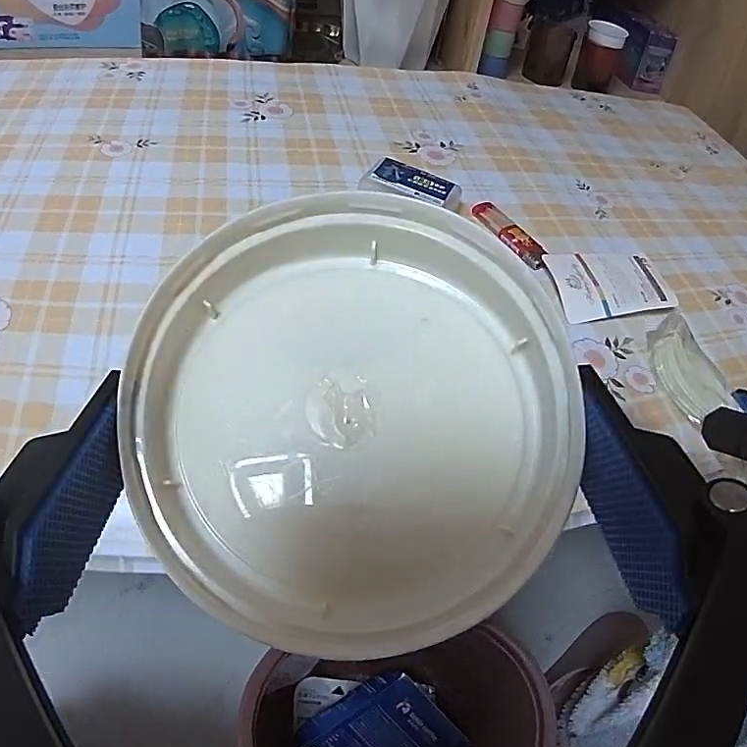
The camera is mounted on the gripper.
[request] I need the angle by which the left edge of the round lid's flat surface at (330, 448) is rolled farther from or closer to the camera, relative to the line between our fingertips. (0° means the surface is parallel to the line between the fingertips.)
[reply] farther from the camera by 3 degrees
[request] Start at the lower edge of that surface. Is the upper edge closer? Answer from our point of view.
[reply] no
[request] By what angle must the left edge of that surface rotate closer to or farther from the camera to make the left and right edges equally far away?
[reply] turn it closer to the camera by 4 degrees
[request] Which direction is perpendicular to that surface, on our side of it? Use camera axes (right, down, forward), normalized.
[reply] [0.00, -0.28, -0.96]
